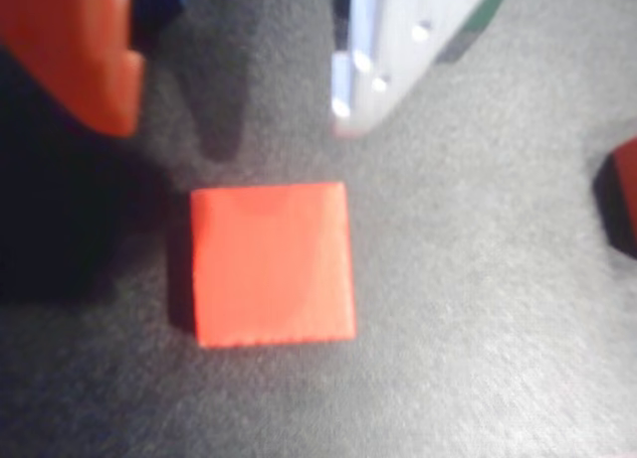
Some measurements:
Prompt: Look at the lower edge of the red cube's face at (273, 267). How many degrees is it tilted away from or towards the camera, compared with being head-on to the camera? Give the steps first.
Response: Normal (right, down, forward): (0.06, -0.15, -0.99)
Result: 5 degrees towards.

